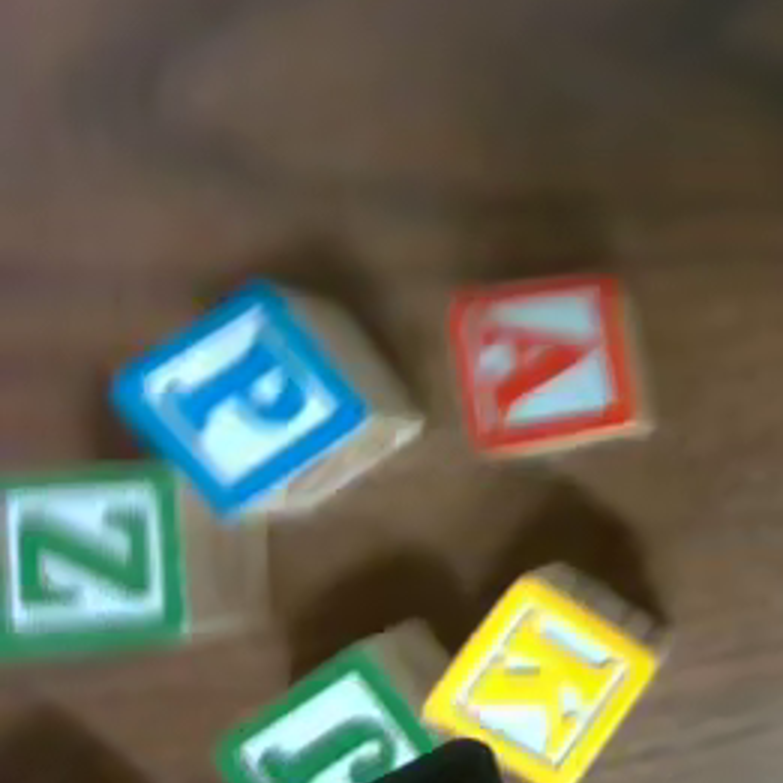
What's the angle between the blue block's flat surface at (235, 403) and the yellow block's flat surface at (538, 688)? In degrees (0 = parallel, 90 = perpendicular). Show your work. Normal (right, down, forward): x=-0.34, y=-0.10, z=-0.94
Other normal: x=-0.31, y=-0.08, z=-0.95
Result: 2 degrees
